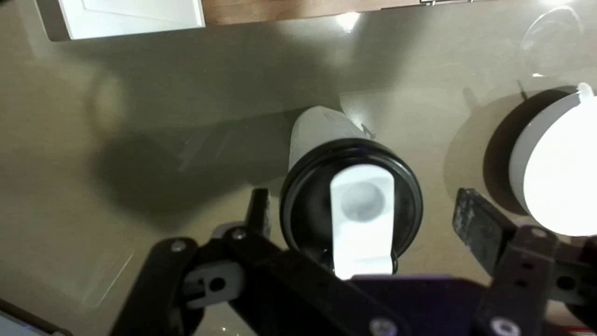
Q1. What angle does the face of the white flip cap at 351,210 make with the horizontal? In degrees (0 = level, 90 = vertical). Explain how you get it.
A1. Normal (right, down, forward): x=0.03, y=0.32, z=-0.95
Up: x=0.03, y=0.35, z=-0.93
Result: 2°

